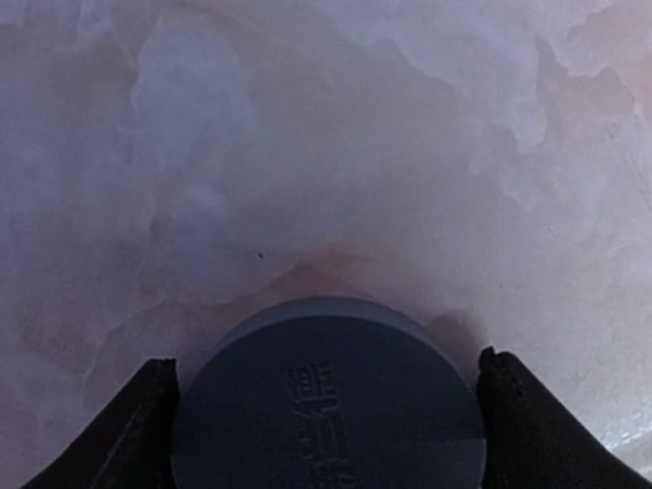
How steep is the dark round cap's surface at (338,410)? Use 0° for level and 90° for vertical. 6°
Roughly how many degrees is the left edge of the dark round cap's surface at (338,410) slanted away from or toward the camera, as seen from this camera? 0°
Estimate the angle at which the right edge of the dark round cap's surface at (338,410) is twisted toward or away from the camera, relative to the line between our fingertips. 1° toward the camera
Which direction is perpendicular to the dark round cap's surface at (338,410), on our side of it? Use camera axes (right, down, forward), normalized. x=-0.02, y=-0.05, z=-1.00
